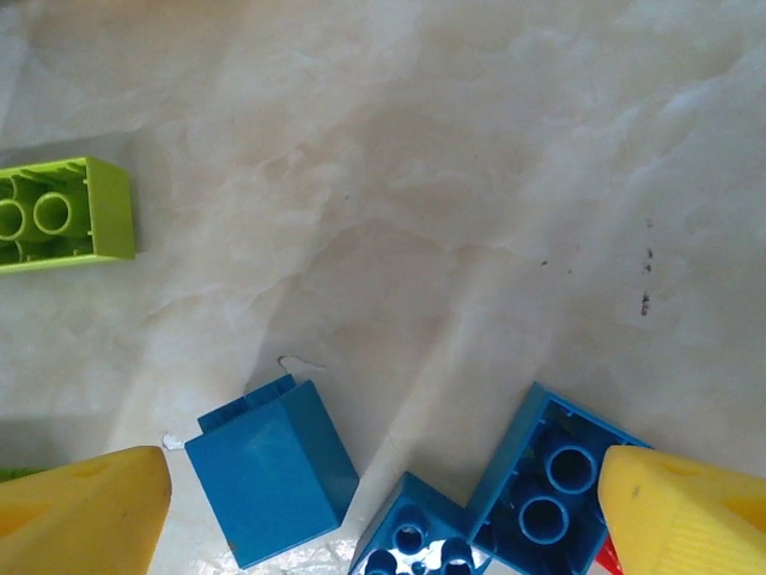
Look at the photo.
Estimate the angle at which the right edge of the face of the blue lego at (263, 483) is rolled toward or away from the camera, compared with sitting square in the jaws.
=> 6 degrees toward the camera
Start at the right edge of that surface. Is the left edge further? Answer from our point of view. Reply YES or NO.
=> YES
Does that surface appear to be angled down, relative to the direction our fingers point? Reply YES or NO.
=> NO
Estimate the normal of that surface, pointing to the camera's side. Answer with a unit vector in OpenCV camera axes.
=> (-0.10, -0.02, -0.99)
